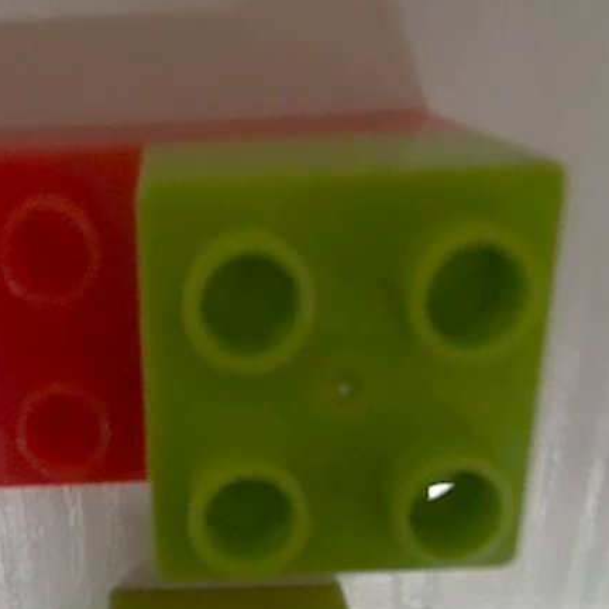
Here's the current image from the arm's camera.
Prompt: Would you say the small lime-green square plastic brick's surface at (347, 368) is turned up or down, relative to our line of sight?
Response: Down.

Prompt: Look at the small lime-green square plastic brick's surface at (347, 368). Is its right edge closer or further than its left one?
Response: Further.

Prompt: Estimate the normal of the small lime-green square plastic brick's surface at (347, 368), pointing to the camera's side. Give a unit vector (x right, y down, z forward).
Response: x=0.14, y=0.21, z=-0.97

